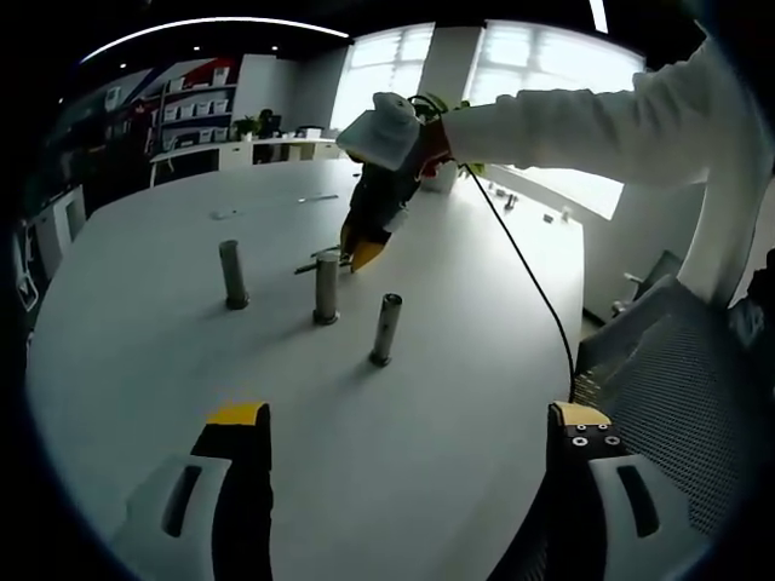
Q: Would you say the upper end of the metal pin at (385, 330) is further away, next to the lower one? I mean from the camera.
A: No
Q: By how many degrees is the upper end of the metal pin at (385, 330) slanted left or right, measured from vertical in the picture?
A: Right by 11 degrees
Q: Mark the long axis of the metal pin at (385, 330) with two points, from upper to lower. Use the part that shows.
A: (393, 293) and (378, 366)
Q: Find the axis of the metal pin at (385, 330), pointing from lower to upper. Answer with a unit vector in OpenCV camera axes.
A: x=0.15, y=-0.81, z=-0.57
